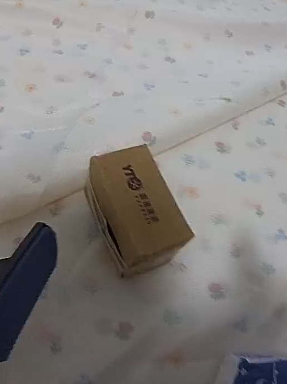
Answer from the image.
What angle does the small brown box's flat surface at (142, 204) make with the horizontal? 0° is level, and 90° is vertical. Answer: 1°.
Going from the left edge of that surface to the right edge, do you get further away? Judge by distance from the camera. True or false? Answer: True.
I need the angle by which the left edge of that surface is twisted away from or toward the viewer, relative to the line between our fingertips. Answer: Toward by 18°.
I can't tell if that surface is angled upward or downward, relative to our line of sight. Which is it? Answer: Up.
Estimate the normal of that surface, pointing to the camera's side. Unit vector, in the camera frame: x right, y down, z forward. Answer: (0.24, -0.51, -0.83)
